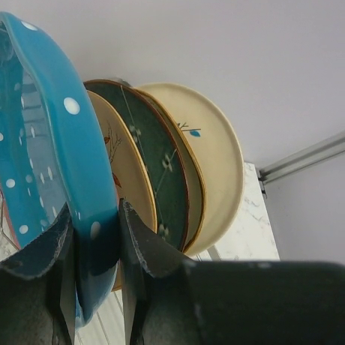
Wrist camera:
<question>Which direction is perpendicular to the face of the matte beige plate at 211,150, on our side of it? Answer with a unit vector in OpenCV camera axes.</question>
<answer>[-0.38, 0.04, -0.92]</answer>
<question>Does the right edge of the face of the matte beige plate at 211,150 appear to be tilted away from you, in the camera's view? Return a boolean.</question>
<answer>false</answer>
